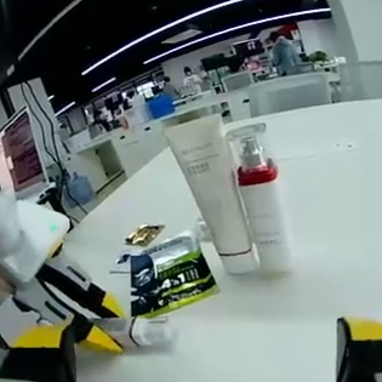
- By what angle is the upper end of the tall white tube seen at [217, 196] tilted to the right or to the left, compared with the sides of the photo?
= 19 deg left
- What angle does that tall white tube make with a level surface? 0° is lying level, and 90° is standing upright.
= 86 deg
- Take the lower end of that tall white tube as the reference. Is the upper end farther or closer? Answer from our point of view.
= closer
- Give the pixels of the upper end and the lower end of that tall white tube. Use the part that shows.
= [189, 120] and [243, 273]
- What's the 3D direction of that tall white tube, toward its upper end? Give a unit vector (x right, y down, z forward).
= (-0.34, -0.89, -0.31)
